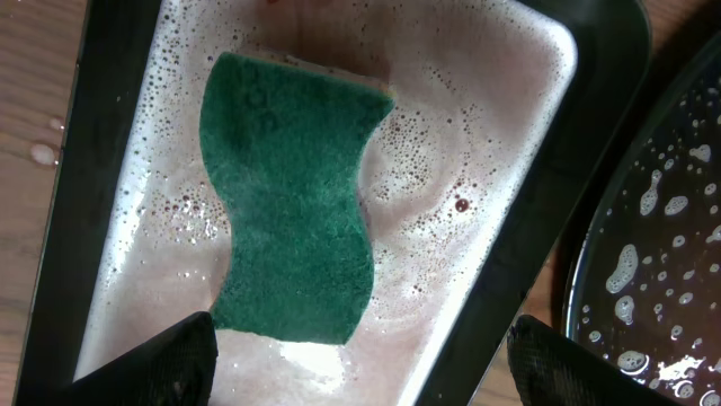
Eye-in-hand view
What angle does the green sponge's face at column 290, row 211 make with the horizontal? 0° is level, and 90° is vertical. 4°
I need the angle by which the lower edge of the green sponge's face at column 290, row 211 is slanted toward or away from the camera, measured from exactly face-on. 20° away
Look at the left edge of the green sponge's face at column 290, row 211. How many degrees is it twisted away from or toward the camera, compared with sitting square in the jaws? 4° toward
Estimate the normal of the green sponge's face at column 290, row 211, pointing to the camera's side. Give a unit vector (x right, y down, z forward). (0.07, 0.31, -0.95)
